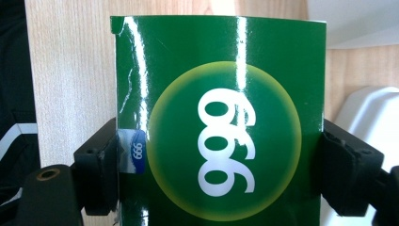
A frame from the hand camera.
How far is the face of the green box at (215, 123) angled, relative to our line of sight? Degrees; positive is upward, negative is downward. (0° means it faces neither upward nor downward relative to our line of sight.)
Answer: -9
